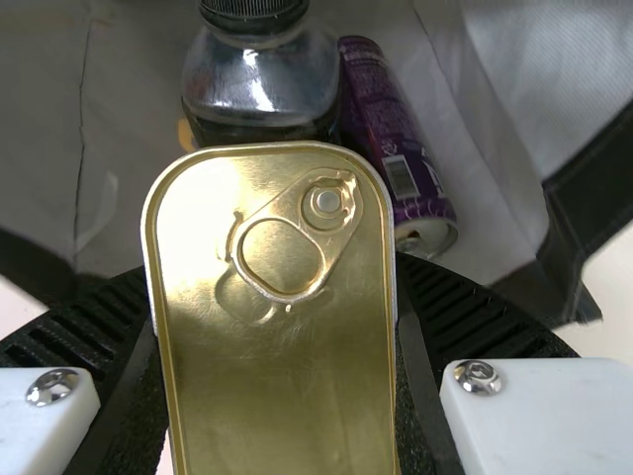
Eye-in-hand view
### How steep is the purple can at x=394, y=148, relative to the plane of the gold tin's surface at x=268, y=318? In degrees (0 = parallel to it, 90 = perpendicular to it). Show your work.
Ends: upper x=345, y=36; lower x=440, y=254
Axis, lower to upper (right, down, forward): [-0.23, -0.85, 0.48]
Other normal: [0.04, 0.07, -1.00]
Result: 33°

